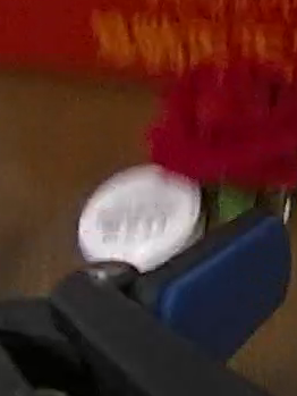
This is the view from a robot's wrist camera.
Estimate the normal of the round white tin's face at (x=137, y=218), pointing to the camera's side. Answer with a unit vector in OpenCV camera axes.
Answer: [-0.33, -0.70, -0.63]
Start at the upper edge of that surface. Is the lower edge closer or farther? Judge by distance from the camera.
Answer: closer
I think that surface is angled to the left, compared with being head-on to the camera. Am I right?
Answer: yep
